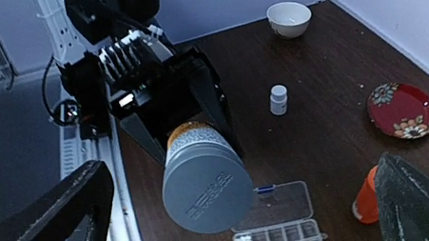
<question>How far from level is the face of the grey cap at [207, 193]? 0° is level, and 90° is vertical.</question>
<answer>51 degrees</answer>
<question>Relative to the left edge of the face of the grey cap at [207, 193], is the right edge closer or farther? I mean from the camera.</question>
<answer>farther</answer>
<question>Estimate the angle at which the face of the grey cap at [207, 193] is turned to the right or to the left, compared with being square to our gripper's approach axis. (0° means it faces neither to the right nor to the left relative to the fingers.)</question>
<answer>19 degrees to the right</answer>
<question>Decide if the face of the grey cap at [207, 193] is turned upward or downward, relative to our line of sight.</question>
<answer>downward</answer>
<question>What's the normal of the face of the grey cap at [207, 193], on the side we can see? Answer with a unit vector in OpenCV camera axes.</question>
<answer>(0.19, 0.14, -0.97)</answer>
